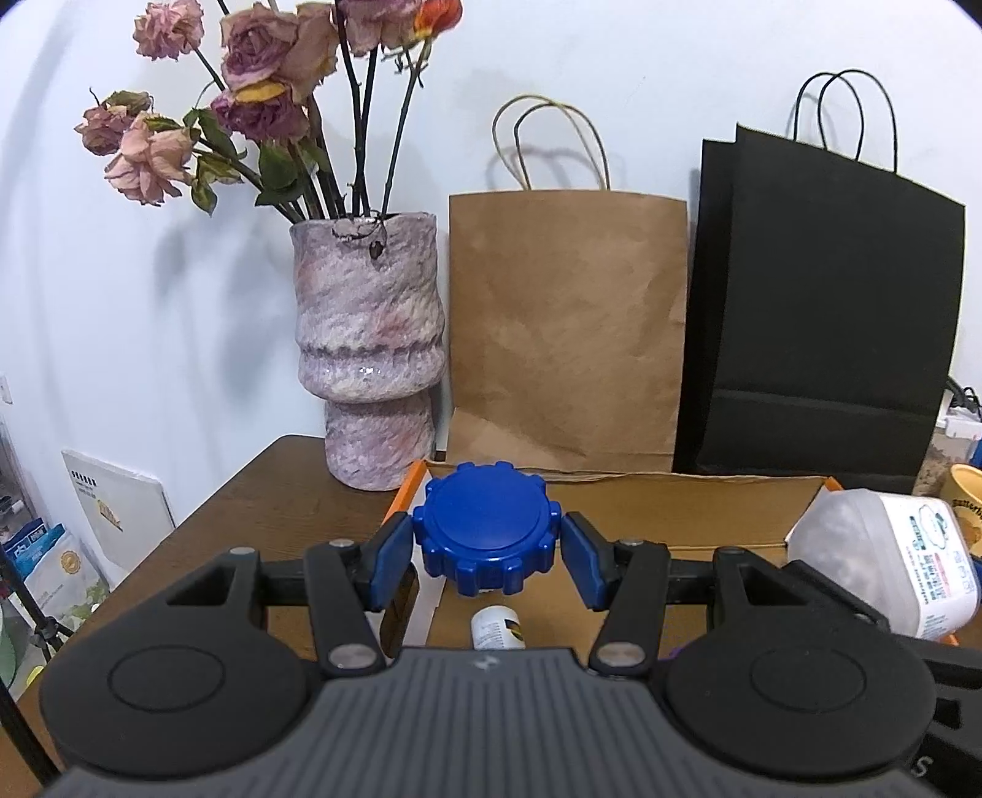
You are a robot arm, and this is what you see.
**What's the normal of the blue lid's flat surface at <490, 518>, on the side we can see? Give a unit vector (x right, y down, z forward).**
[-0.04, -0.82, -0.58]

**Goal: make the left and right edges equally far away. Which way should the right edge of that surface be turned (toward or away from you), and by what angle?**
turn it away from me by 3 degrees

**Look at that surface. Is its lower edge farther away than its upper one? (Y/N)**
N

